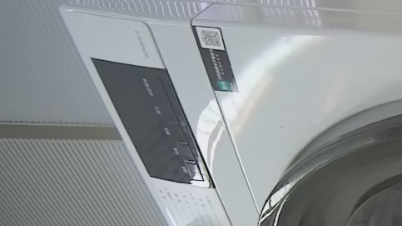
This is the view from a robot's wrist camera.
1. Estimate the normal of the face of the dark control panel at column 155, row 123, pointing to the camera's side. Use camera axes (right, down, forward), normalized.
(-0.53, 0.51, -0.67)
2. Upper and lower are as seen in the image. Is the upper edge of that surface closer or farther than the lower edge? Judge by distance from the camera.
Closer.
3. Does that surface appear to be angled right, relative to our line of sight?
No.
